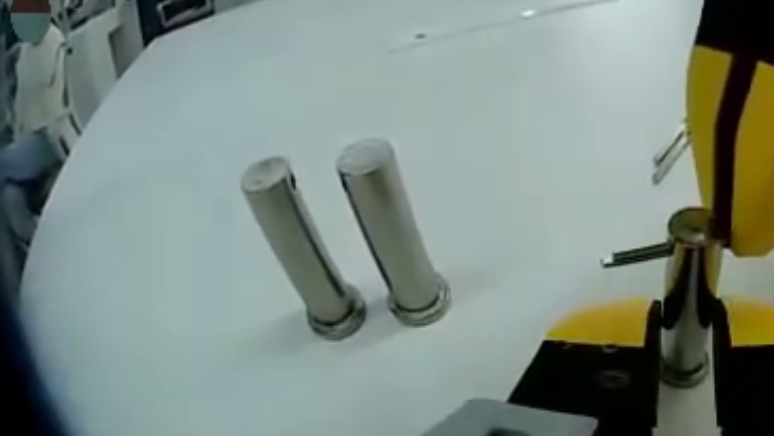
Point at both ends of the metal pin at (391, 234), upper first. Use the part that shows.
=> (362, 140) and (428, 323)
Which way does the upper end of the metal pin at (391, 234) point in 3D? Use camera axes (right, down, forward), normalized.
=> (-0.25, -0.76, -0.60)
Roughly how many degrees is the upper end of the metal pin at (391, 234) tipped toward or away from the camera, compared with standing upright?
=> Toward by 1°
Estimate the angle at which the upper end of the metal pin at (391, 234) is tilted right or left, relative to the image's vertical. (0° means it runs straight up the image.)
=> Left by 20°
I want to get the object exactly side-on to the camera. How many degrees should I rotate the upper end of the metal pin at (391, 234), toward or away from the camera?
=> Turn it away from the camera by 41°
